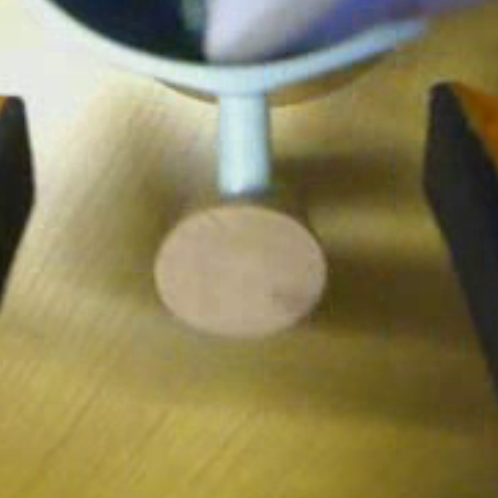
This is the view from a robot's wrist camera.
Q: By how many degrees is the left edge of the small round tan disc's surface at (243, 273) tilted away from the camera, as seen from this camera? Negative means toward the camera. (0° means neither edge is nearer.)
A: 3
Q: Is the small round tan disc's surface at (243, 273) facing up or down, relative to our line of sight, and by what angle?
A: 15° down
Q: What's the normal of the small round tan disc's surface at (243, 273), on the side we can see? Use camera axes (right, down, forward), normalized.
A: [-0.04, 0.23, -0.97]
